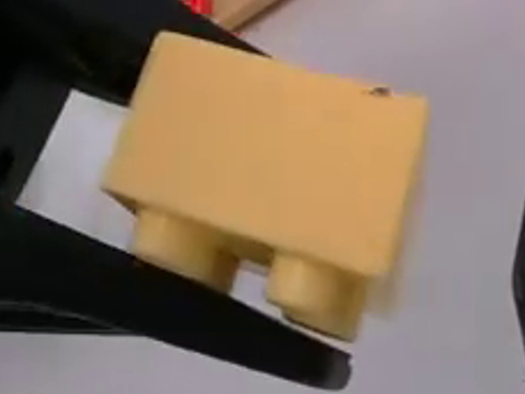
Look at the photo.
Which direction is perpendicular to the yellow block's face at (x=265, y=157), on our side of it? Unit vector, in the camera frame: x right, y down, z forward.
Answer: [-0.10, -0.17, -0.98]
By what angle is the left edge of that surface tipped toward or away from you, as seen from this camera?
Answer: Away by 6 degrees
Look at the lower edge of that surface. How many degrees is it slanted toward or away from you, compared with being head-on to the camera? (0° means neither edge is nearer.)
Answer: Toward by 12 degrees
